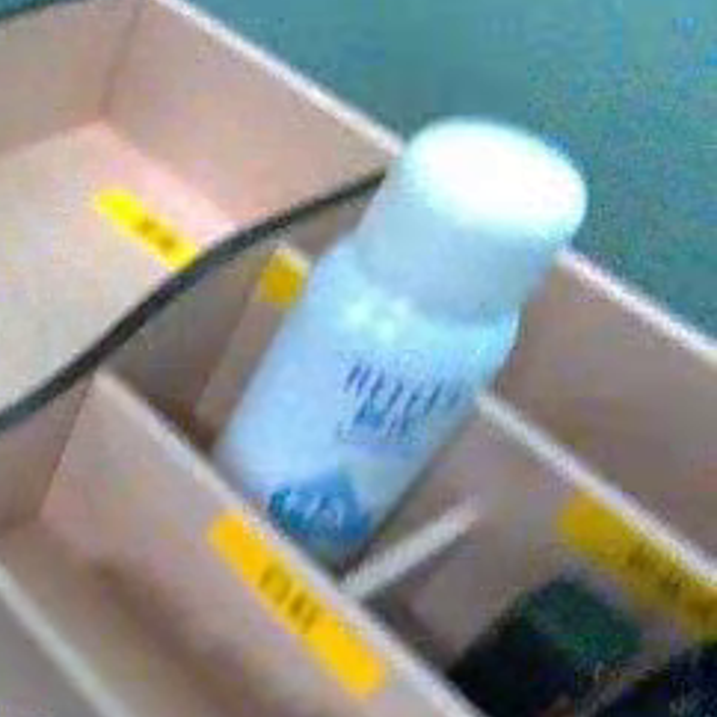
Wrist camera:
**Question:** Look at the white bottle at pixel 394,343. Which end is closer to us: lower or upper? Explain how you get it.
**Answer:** Ends: upper 526,133; lower 274,533
Axis, lower to upper (right, down, forward): [0.41, -0.75, -0.52]
Result: Upper.

